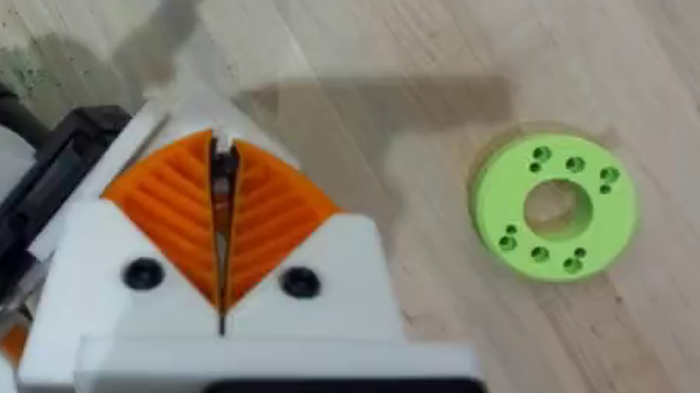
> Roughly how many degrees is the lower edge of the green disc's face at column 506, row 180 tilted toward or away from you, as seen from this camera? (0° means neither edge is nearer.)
9° away from me.
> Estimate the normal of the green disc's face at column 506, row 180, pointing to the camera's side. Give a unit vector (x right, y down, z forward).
[0.07, 0.18, -0.98]
